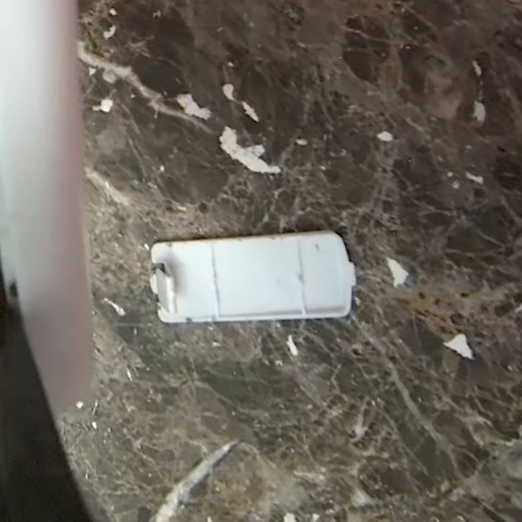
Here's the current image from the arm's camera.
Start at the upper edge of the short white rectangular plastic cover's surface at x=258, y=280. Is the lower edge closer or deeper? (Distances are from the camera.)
deeper
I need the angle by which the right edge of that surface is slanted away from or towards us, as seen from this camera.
away by 16 degrees
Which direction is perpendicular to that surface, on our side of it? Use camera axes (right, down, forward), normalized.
(0.26, 0.37, -0.89)
